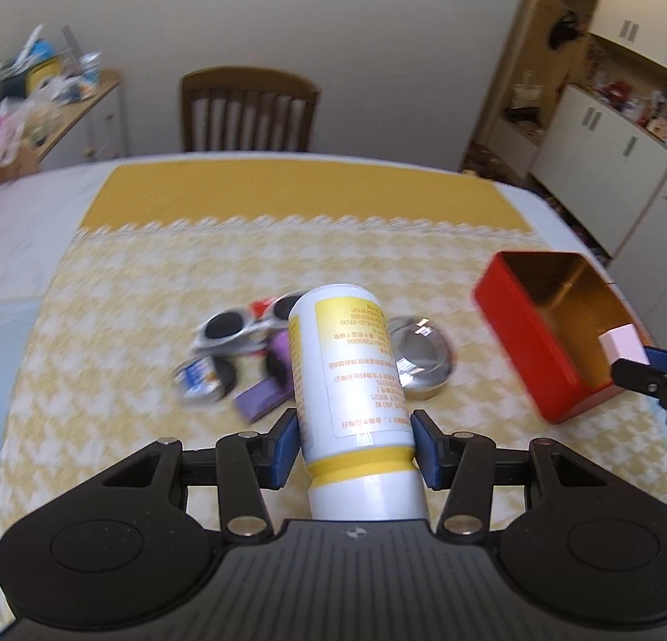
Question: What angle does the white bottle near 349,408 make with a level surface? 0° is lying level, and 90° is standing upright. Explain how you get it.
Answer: Ends: lower 368,531; upper 332,284
Axis, upper to lower (right, down, forward): [0.12, 0.86, -0.49]
Up: [0.15, -0.64, -0.76]
Result: 9 degrees

